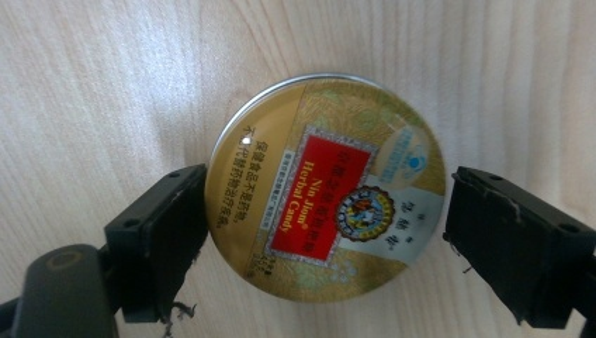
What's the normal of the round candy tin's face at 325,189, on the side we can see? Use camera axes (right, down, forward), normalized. [0.06, 0.32, -0.95]
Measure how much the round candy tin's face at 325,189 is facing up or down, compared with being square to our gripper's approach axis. 0°
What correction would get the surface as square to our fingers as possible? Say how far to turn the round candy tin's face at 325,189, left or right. turn it left by 3°
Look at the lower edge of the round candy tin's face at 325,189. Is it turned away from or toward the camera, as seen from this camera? away
